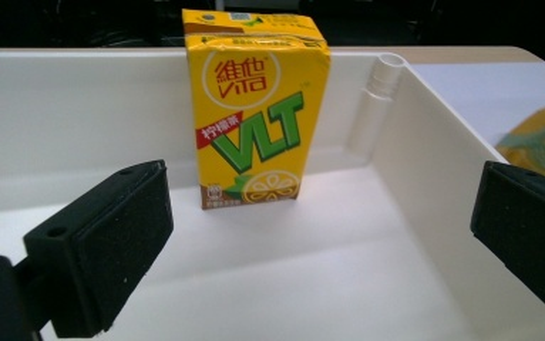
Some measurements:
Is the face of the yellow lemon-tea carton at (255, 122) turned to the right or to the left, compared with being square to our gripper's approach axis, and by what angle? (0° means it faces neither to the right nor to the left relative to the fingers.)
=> Right by 17 degrees.
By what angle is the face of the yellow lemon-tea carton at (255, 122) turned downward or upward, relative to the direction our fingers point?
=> Down by 30 degrees.
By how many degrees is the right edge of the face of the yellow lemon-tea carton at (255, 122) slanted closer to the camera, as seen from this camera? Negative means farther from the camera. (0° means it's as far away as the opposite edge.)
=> -11
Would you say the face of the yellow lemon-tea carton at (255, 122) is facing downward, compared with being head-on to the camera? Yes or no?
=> Yes.
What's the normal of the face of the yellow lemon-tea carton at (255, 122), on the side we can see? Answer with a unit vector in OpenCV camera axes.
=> (0.19, 0.71, -0.68)
